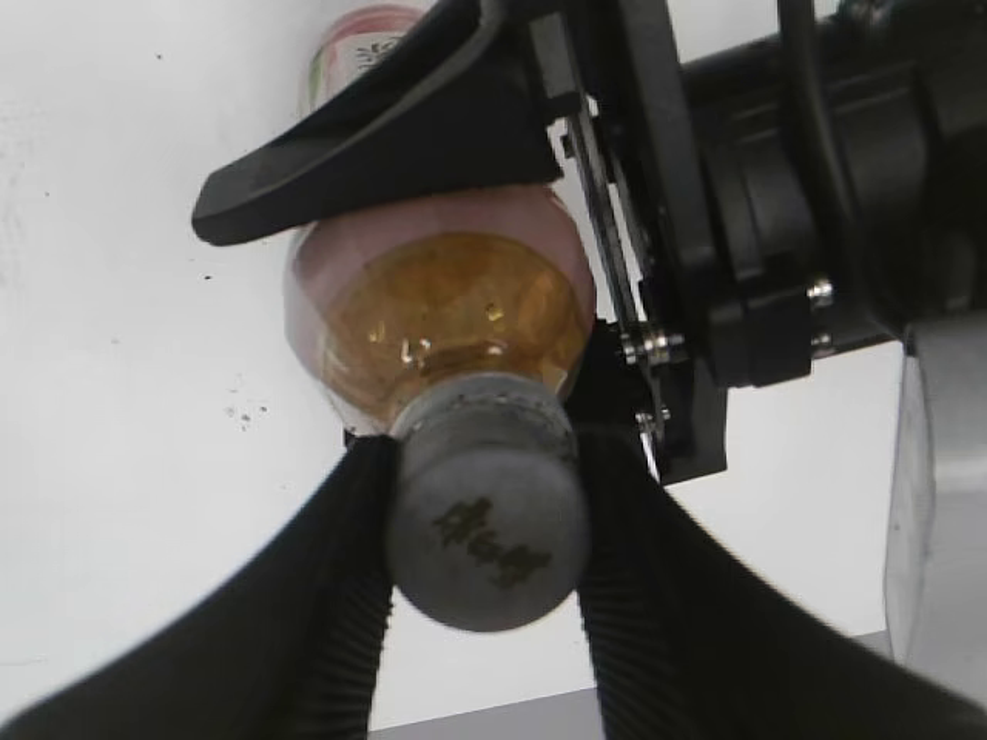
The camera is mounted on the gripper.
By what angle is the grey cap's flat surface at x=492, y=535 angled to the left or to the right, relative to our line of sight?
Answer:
To the right by 2 degrees.
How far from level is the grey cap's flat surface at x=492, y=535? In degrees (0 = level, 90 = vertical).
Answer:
24 degrees.
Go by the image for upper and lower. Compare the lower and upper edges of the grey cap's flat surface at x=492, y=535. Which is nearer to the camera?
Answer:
The upper edge.
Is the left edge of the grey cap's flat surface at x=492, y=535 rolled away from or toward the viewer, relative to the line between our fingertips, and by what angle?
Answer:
0 degrees.
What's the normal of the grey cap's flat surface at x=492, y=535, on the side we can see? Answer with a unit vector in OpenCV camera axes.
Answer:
(0.03, 0.22, -0.97)
